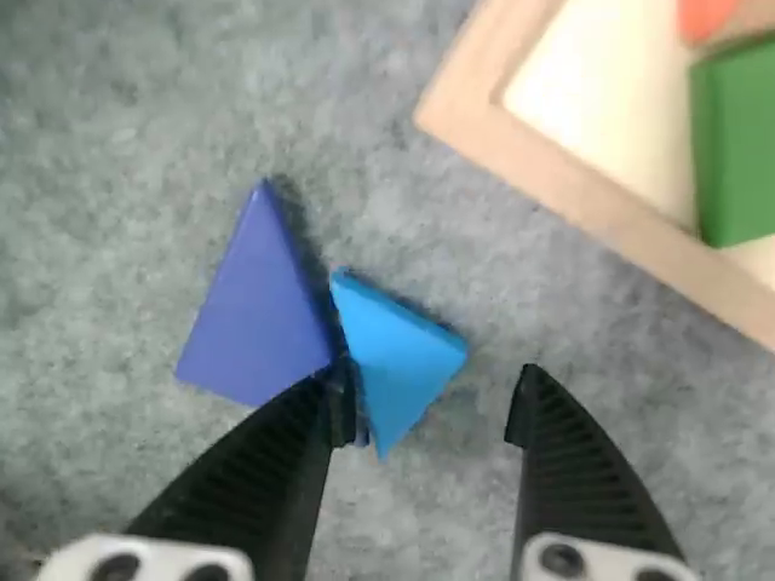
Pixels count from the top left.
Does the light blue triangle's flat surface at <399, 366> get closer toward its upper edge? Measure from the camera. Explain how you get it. Normal (right, down, forward): x=-0.08, y=0.44, z=-0.89
Result: yes
